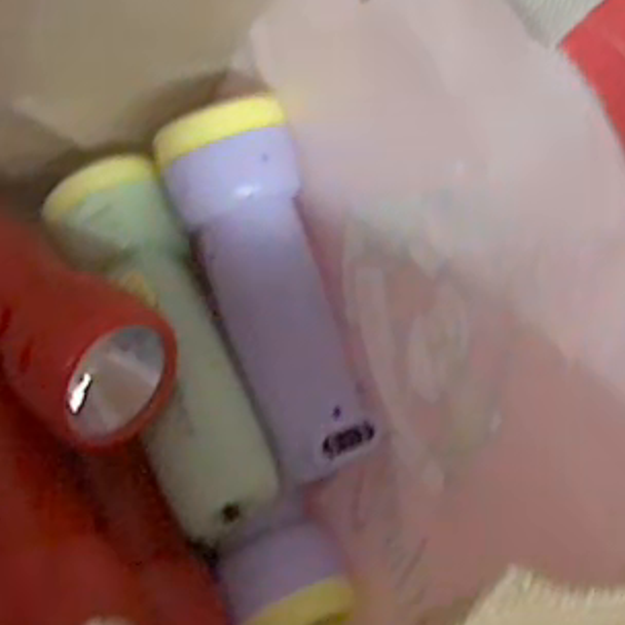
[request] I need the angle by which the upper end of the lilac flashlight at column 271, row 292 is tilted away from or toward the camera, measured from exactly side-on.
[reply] toward by 1°
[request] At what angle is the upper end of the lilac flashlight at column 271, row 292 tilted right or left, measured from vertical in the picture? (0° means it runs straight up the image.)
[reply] left by 20°
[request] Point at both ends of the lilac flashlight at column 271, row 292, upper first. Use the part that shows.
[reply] column 206, row 108 and column 336, row 474
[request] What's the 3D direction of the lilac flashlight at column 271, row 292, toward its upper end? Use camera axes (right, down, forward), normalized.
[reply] x=-0.35, y=-0.94, z=-0.05
